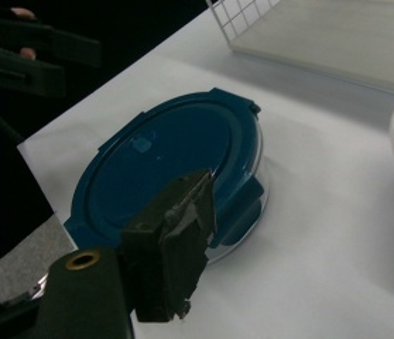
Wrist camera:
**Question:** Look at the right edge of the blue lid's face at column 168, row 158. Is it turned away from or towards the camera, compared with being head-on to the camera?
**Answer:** towards

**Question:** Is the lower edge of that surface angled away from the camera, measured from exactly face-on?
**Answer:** no

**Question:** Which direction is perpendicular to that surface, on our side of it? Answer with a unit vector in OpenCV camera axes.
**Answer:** x=-0.50, y=-0.56, z=-0.66

